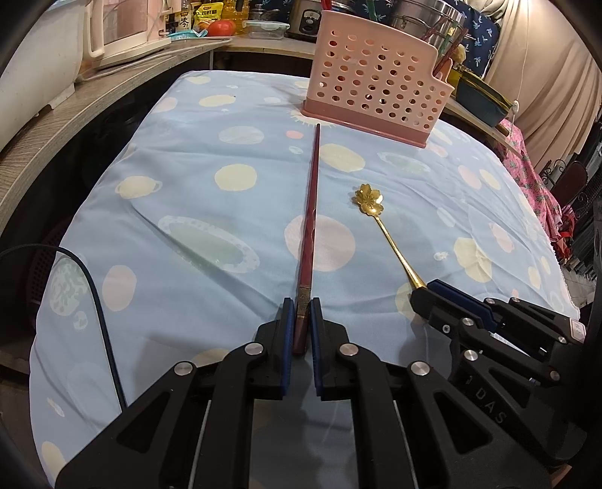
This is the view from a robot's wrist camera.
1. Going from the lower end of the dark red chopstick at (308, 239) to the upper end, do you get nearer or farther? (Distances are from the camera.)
farther
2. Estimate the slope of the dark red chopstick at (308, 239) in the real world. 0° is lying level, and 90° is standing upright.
0 deg
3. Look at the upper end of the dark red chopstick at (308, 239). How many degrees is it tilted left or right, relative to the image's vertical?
right by 5 deg
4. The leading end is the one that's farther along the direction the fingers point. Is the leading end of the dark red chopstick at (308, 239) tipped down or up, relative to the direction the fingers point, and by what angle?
up by 39 deg
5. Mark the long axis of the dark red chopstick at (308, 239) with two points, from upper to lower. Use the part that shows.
(317, 123) and (298, 355)
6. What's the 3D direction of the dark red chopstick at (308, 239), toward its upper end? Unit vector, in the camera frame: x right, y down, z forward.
[0.09, -0.81, 0.57]
